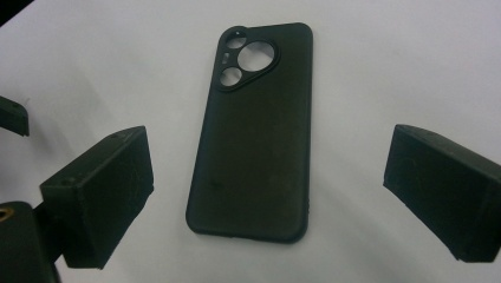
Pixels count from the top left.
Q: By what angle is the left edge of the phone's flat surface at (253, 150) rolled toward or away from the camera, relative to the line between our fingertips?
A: away from the camera by 14°
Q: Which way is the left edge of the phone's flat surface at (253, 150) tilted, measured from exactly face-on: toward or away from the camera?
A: away from the camera
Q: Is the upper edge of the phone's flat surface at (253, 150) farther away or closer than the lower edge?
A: farther away
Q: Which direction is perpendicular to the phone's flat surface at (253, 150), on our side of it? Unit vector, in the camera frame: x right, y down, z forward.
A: x=-0.22, y=-0.37, z=-0.90
